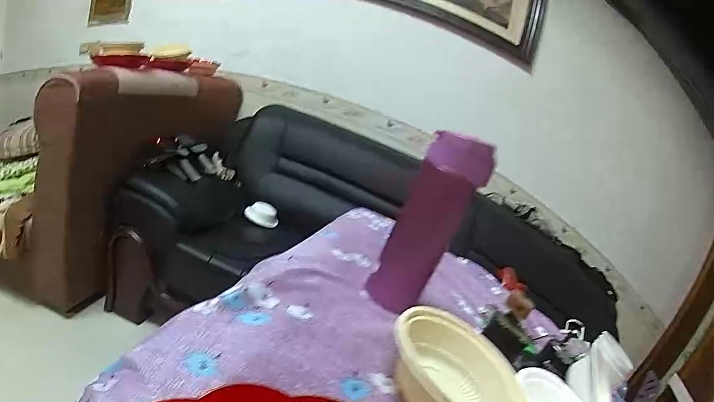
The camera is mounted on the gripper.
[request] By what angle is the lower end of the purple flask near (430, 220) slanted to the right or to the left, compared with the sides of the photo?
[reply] To the left by 28 degrees
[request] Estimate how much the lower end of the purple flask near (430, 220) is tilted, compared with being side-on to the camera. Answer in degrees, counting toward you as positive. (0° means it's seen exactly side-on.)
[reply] -11
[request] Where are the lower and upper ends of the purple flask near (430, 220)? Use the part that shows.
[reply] (381, 306) and (473, 133)
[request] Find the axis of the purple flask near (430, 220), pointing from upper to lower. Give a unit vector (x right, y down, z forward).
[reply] (-0.41, 0.89, 0.22)
